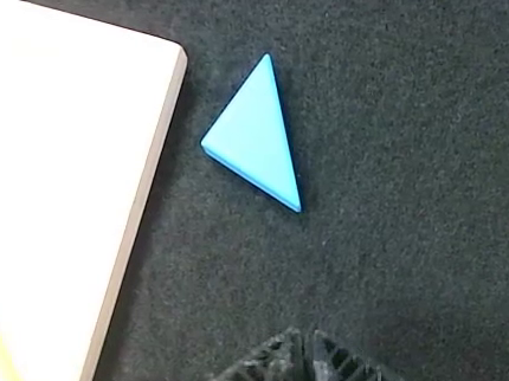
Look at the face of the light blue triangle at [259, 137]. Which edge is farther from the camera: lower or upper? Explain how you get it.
Normal (right, down, forward): (-0.10, -0.26, -0.96)
Result: Upper.
